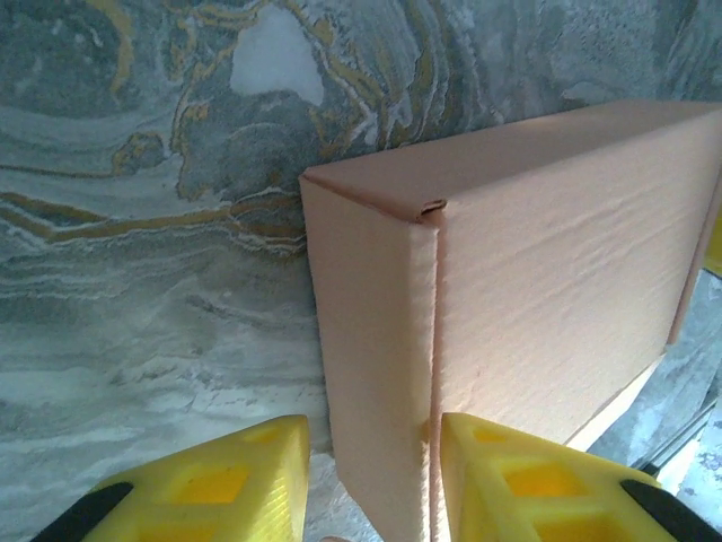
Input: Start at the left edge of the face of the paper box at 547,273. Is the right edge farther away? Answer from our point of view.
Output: Yes
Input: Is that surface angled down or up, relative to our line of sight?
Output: Down
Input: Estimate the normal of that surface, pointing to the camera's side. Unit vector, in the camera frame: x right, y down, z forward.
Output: (0.59, 0.32, -0.74)
